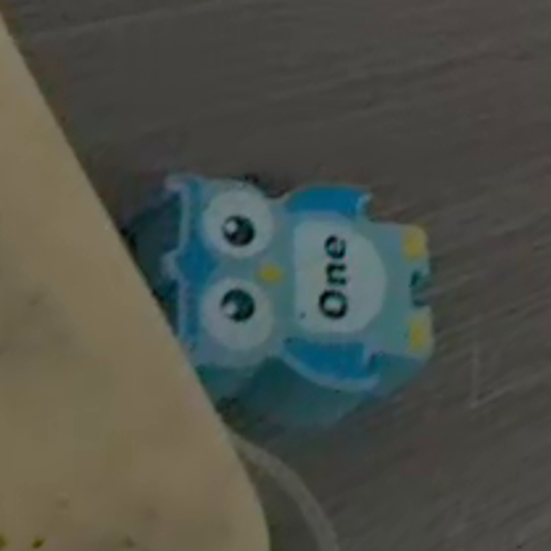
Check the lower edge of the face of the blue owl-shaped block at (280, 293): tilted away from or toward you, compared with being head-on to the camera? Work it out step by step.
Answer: Normal (right, down, forward): (0.50, -0.46, -0.74)
Result: Toward
